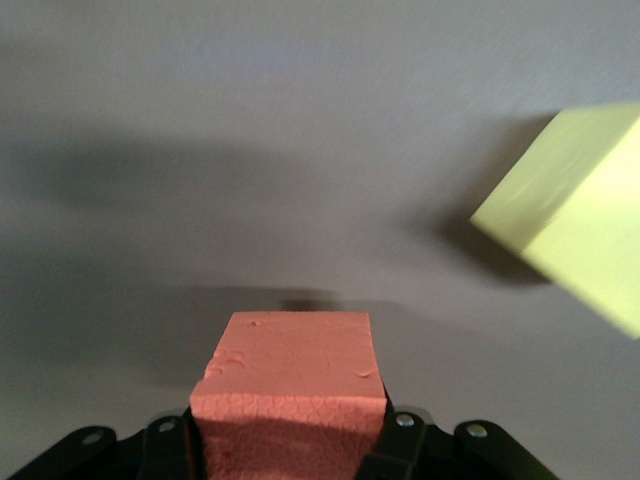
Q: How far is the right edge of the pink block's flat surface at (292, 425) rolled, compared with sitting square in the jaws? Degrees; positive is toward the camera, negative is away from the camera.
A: 2
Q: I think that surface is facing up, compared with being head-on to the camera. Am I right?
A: No.
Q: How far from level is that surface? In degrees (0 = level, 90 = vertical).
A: 3°.
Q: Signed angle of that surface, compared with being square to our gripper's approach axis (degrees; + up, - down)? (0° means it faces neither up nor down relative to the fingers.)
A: -5
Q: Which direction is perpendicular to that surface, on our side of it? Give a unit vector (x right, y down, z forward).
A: x=-0.04, y=0.20, z=-0.98
